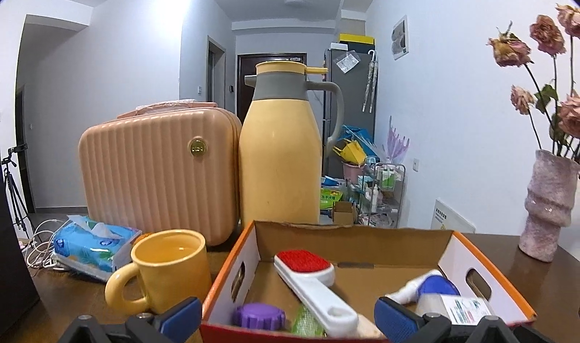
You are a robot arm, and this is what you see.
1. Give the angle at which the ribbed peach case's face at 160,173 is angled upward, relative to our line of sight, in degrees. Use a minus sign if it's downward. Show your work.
Normal (right, down, forward): x=0.00, y=0.18, z=-0.98
Result: -13
